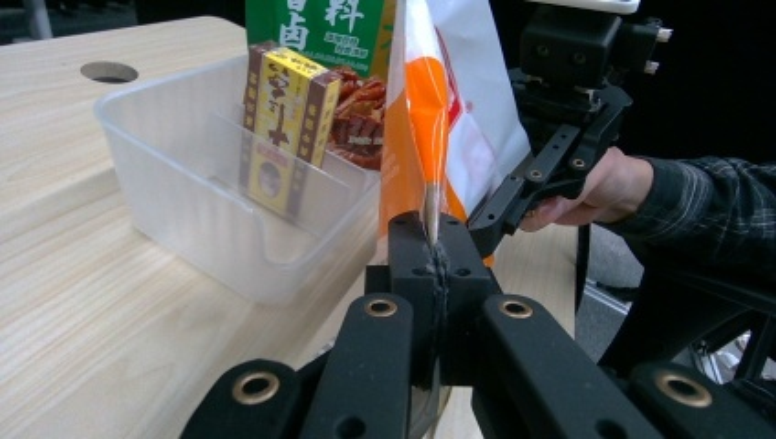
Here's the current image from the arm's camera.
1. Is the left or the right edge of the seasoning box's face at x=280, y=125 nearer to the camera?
right
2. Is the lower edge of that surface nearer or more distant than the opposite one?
more distant
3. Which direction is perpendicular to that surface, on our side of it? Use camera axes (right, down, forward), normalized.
(-0.39, 0.49, -0.78)
